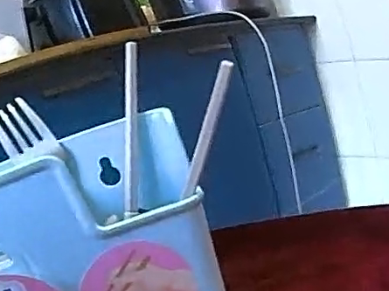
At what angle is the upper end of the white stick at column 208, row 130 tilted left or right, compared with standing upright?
31 degrees right
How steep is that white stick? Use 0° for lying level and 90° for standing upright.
54 degrees
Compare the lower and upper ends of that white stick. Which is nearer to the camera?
The upper end
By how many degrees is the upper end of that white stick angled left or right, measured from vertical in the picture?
17 degrees right
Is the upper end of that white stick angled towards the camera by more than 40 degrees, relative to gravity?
No
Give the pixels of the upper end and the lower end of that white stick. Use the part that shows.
column 229, row 60 and column 187, row 201
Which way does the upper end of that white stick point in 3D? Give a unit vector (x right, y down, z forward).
[0.25, -0.87, -0.42]
